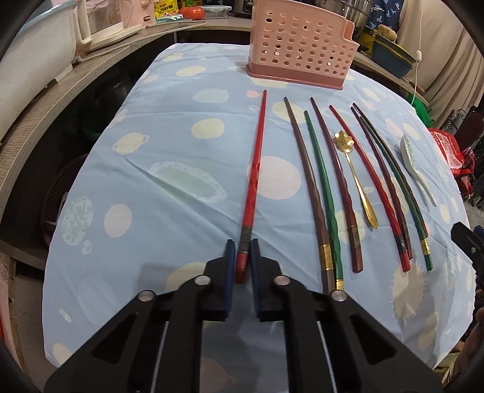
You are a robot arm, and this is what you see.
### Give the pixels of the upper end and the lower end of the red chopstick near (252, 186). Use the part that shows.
(265, 90) and (238, 283)

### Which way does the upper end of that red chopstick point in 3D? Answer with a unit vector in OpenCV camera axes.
x=0.14, y=-0.86, z=0.49

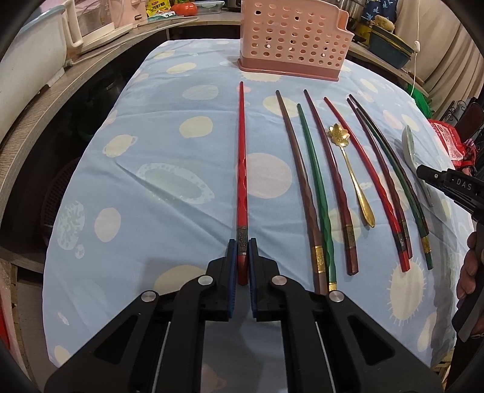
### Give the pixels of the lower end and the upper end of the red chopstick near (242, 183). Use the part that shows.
(242, 285) and (241, 81)

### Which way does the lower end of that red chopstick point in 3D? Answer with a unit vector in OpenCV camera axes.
x=0.00, y=0.89, z=-0.46

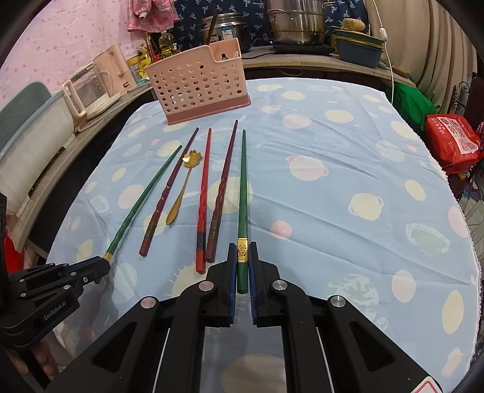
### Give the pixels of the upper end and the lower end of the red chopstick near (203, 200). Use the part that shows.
(210, 128) and (200, 274)

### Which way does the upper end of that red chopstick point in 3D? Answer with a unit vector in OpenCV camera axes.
x=-0.08, y=-0.74, z=0.67

